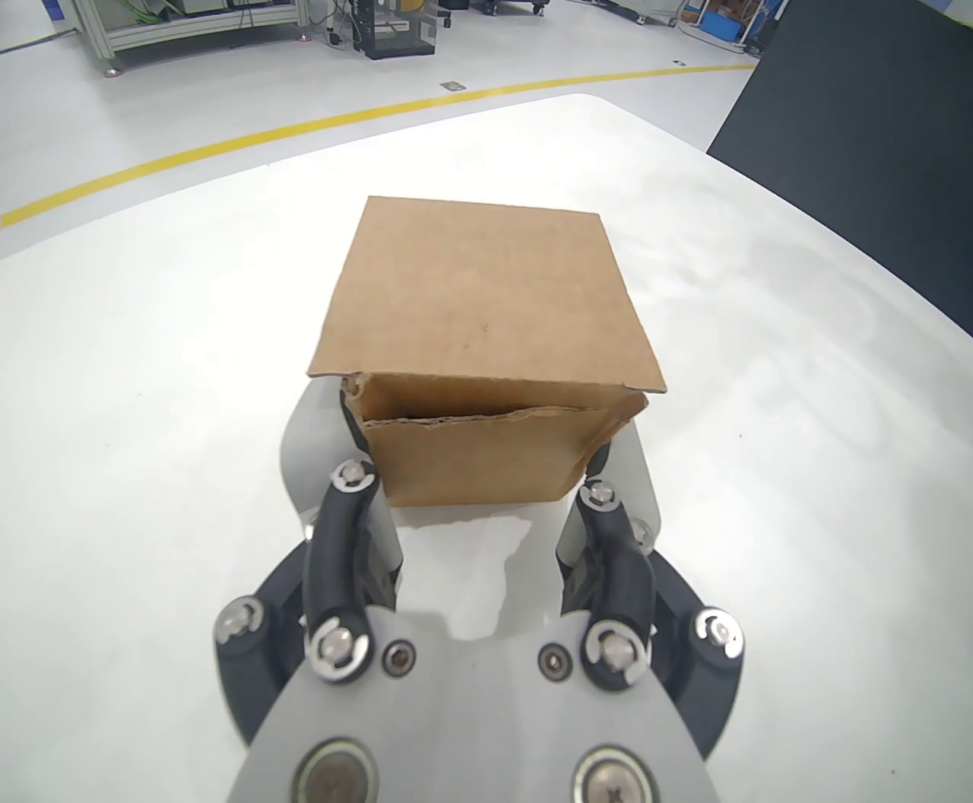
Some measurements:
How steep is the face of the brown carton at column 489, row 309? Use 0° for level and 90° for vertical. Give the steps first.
Normal (right, down, forward): (0.09, -0.59, -0.80)
Up: (0.16, -0.51, -0.85)
Result: 7°
